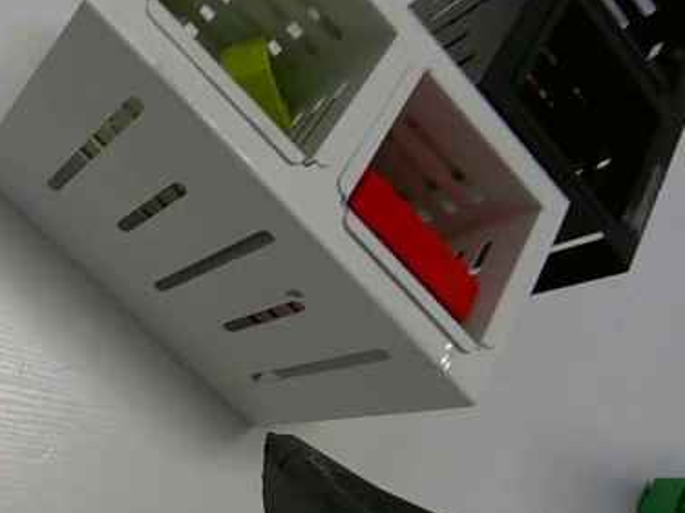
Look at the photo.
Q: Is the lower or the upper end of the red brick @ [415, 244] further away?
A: The lower end.
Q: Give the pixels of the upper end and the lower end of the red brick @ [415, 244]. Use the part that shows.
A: [355, 179] and [476, 311]
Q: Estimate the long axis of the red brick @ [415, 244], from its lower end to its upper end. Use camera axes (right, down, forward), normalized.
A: (-0.63, -0.68, -0.37)
